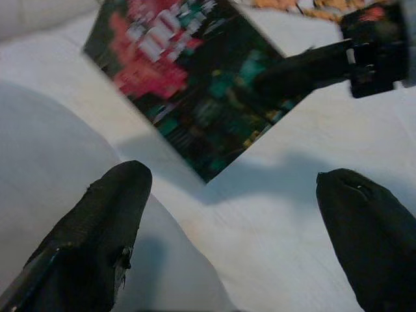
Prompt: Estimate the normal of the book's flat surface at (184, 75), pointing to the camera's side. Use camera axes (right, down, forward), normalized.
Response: x=-0.34, y=0.33, z=-0.88

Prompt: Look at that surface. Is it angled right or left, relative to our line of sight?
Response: left

